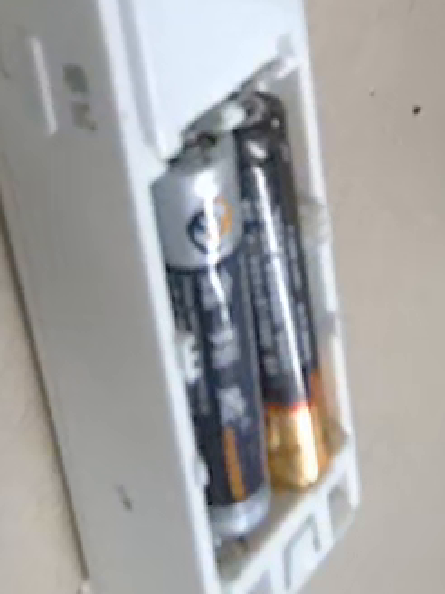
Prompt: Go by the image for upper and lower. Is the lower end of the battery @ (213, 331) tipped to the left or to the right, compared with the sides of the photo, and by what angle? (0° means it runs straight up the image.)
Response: to the right by 7°

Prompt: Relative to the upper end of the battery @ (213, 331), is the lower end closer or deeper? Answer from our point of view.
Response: deeper

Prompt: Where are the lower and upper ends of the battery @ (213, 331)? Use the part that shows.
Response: (239, 537) and (189, 138)

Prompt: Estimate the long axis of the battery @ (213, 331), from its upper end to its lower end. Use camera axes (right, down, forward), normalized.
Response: (0.10, 0.81, 0.57)

